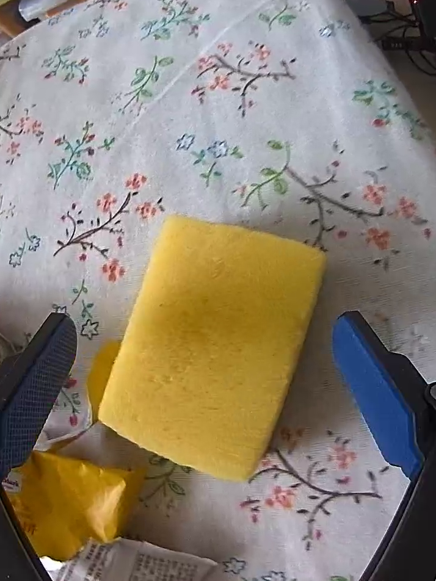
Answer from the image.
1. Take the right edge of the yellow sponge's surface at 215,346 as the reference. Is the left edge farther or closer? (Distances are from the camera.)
farther
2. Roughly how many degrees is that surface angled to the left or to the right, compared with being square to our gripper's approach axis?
left by 16 degrees
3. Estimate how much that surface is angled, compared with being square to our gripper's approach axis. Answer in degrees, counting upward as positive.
34
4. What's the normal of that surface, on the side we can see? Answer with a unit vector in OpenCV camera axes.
(-0.19, -0.14, -0.97)
